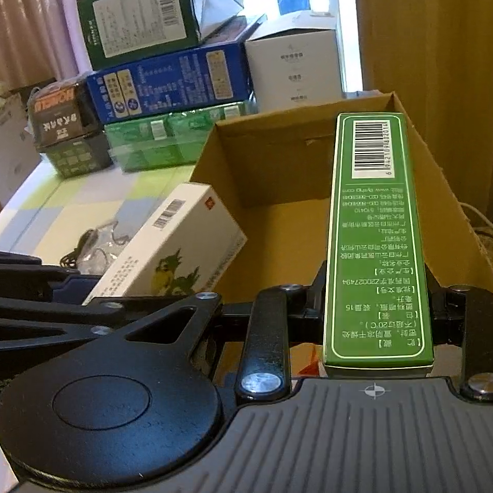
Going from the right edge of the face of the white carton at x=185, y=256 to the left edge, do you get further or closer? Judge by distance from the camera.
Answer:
closer
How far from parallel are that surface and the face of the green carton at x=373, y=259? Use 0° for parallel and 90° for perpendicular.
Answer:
73°
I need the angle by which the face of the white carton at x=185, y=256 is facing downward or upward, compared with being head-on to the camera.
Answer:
down by 13°
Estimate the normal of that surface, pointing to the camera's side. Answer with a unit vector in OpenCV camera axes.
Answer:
[0.67, 0.16, -0.72]
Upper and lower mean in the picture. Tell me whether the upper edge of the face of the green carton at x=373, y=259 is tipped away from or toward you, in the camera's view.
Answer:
away
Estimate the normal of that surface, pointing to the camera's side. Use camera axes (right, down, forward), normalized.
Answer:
[-0.25, -0.59, -0.77]
